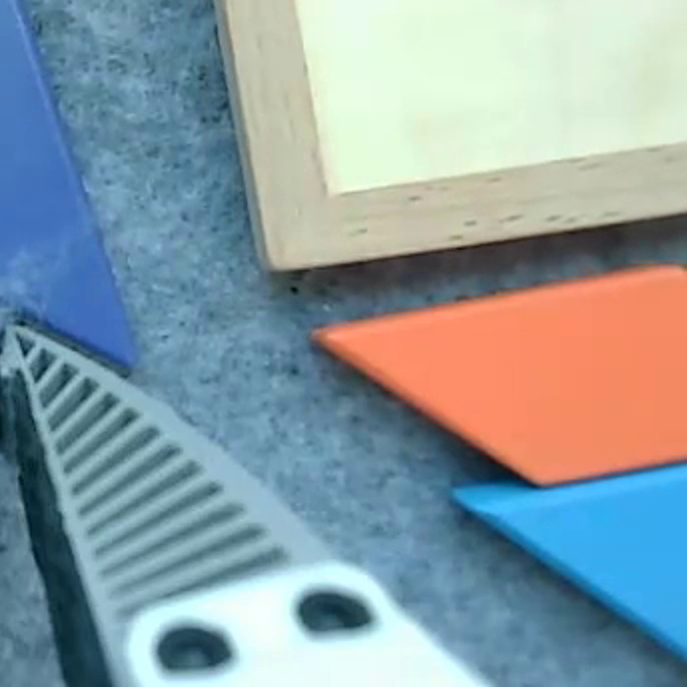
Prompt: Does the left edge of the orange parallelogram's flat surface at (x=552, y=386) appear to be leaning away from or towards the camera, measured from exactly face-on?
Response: towards

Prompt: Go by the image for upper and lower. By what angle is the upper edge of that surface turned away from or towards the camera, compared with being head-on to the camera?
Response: towards by 6°

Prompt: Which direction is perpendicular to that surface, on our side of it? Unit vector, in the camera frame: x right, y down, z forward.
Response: x=0.23, y=0.07, z=-0.97

